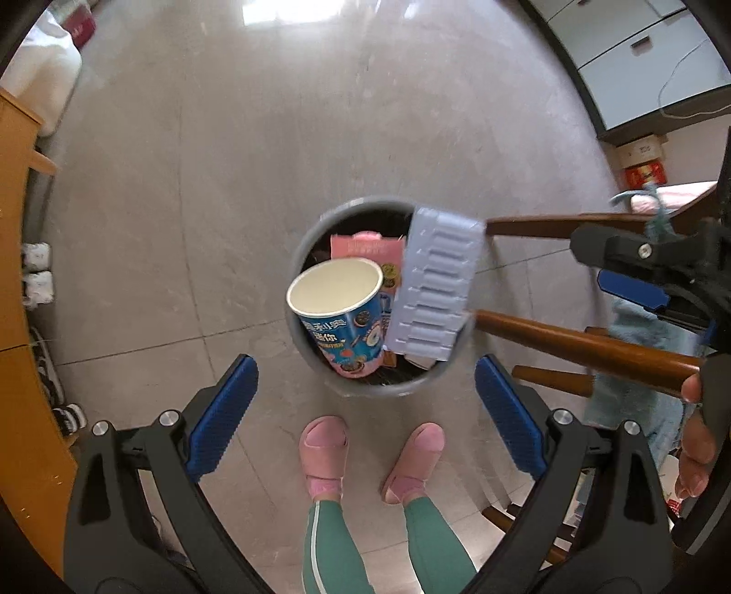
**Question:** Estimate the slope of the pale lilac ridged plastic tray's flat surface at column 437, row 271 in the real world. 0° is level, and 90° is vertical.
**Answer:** 14 degrees

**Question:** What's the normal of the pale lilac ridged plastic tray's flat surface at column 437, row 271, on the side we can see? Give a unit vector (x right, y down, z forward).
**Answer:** (-0.01, 0.17, -0.98)

